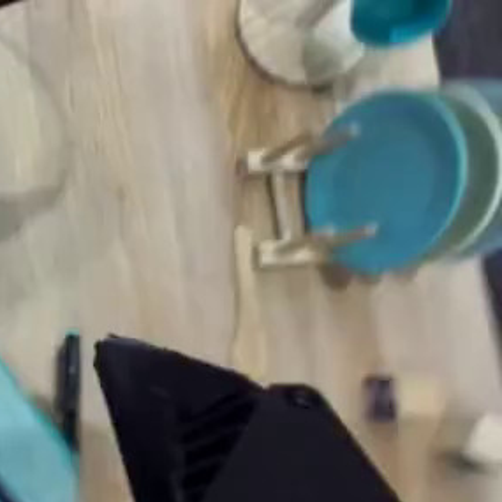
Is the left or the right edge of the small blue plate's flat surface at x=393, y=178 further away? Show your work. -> Normal (right, down, forward): x=-0.79, y=-0.01, z=-0.61
Result: left
